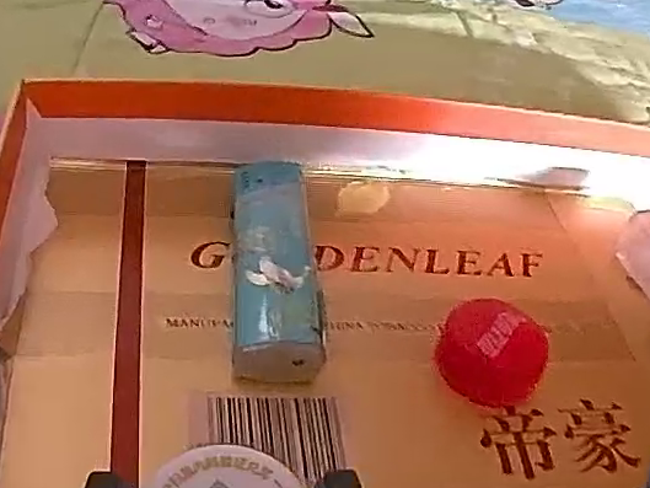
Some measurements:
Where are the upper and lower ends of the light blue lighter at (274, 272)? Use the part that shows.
(268, 161) and (279, 383)
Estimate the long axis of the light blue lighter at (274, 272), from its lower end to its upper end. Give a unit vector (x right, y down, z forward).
(-0.08, -0.66, 0.75)
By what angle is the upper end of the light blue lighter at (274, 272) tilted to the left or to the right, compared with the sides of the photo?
3° left
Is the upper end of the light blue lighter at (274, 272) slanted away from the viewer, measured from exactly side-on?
yes
